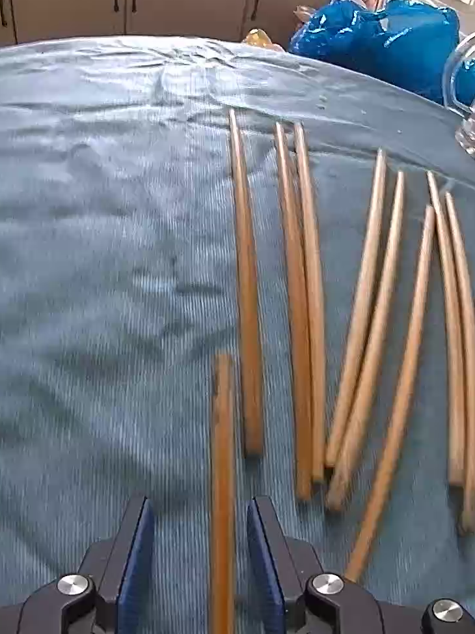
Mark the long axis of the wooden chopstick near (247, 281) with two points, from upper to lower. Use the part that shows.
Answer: (234, 108) and (253, 456)
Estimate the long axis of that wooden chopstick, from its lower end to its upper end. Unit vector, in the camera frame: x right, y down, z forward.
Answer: [-0.02, -0.83, 0.56]
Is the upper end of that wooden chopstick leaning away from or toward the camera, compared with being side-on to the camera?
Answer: Away.
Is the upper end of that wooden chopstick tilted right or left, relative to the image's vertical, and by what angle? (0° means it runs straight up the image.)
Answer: Left by 3°.
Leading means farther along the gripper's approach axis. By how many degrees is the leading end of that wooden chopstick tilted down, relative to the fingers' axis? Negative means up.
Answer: -53
